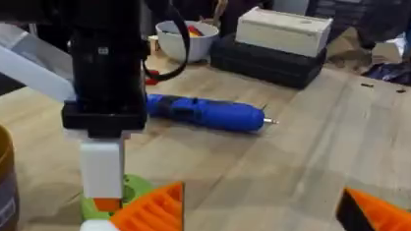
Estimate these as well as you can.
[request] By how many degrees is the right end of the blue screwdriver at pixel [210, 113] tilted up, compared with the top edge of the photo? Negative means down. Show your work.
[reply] Ends: right [276, 123]; left [146, 104]
Result: -9
